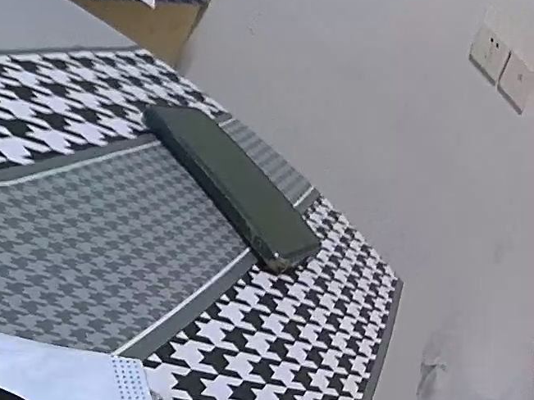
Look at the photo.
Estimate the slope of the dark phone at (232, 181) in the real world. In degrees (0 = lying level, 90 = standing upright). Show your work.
Ends: upper (155, 99); lower (303, 268)
Axis, lower to upper (right, down, forward): [-0.67, -0.69, 0.29]
Up: [0.58, -0.72, -0.38]
Result: 0 degrees
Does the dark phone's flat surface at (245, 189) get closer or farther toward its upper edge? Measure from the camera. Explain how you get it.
Normal (right, down, forward): [0.57, -0.72, -0.39]
Result: farther
